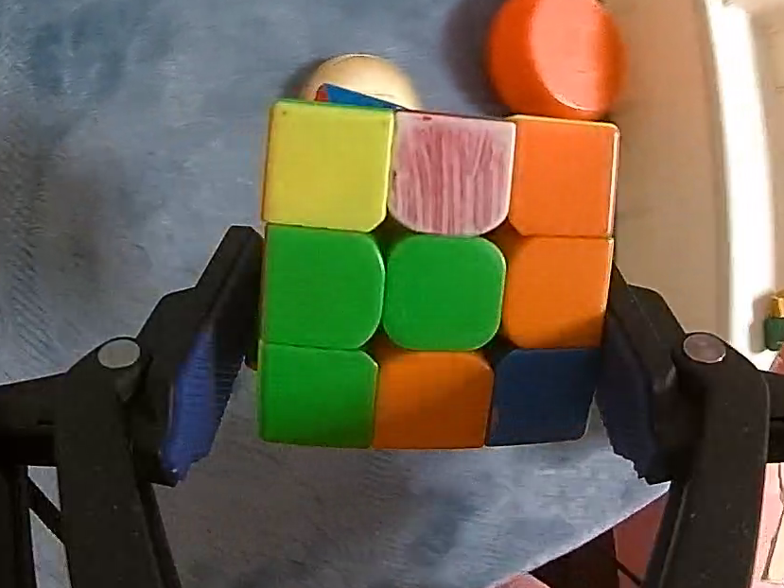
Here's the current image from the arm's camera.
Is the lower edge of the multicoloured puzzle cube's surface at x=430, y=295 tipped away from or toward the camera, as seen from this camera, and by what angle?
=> 16° away from the camera
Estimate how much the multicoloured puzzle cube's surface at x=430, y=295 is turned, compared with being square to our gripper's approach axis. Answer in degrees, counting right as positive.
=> 5
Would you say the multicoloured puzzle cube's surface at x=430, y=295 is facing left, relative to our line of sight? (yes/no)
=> no
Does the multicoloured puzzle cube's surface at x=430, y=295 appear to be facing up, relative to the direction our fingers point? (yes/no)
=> yes
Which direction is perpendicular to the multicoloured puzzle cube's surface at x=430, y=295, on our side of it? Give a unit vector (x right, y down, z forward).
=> x=0.08, y=0.27, z=-0.96
